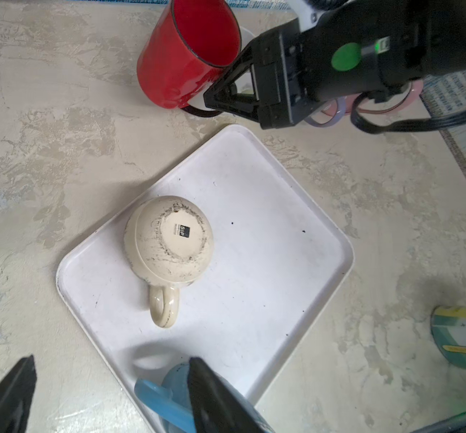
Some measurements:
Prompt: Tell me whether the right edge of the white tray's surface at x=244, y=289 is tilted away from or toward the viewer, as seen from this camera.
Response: away from the viewer

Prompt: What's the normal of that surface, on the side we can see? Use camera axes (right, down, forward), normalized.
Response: [0.55, -0.28, -0.79]

